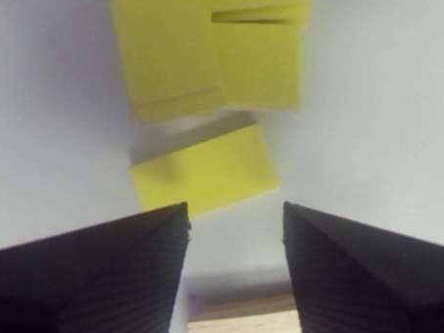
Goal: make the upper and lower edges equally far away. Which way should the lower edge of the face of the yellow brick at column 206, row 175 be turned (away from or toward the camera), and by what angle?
Turn it toward the camera by 7 deg.

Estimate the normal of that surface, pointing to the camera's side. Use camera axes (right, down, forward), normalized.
(-0.04, 0.10, -0.99)

